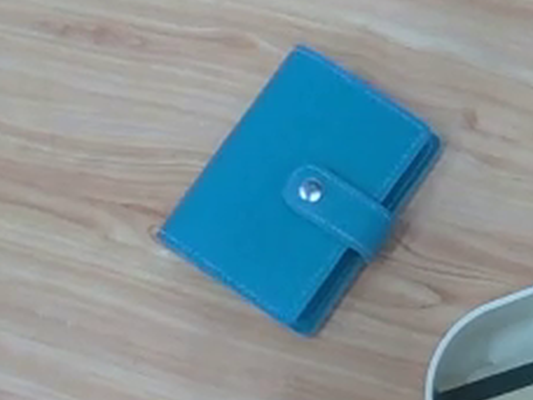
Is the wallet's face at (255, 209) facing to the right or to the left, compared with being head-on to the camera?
to the left
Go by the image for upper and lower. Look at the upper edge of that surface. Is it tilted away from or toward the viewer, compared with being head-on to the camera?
away from the viewer
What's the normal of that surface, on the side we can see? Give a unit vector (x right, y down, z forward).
[-0.17, -0.35, -0.92]
